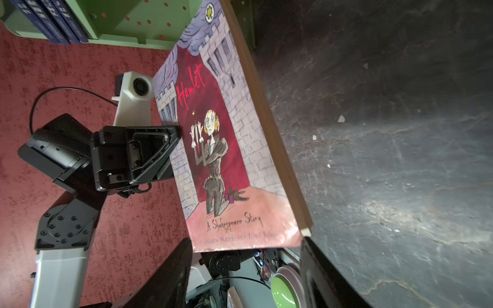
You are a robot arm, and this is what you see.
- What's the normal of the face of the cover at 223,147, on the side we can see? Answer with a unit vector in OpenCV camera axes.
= x=-0.60, y=0.10, z=-0.80
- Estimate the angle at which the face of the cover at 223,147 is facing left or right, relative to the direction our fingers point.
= 40 deg left
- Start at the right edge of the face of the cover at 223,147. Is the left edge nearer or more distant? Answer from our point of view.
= more distant
